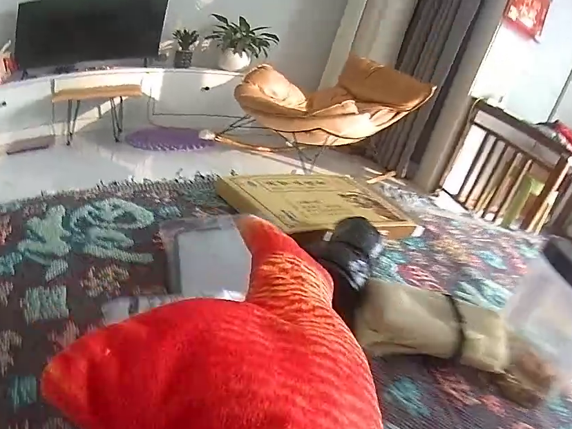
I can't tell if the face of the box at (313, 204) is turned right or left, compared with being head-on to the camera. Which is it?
Right.
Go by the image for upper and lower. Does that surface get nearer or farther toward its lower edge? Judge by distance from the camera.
Nearer.
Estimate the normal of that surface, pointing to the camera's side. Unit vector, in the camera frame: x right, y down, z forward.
(0.24, -0.88, -0.42)
